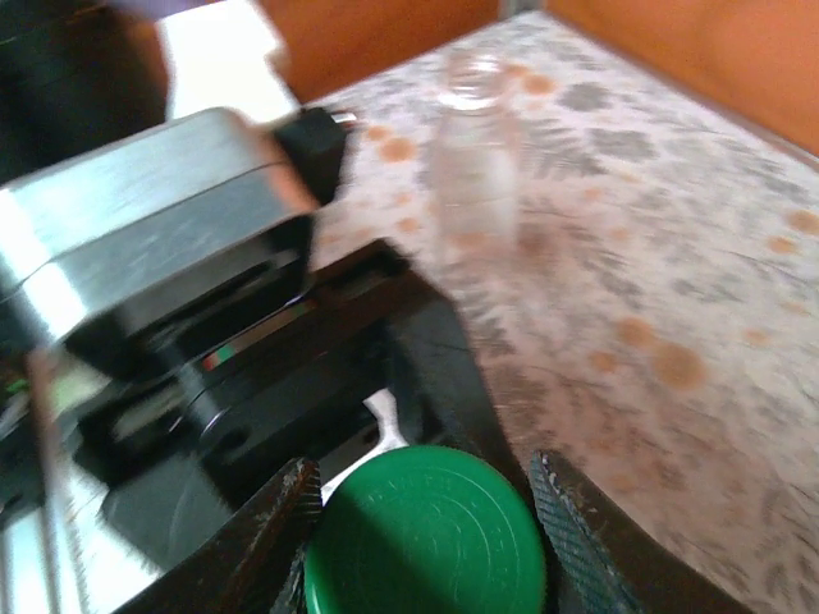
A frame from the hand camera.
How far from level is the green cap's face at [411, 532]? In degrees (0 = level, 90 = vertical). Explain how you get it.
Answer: Normal (right, down, forward): (0.02, -0.43, -0.90)
Up: (-0.10, -0.57, -0.81)
Result: 12°
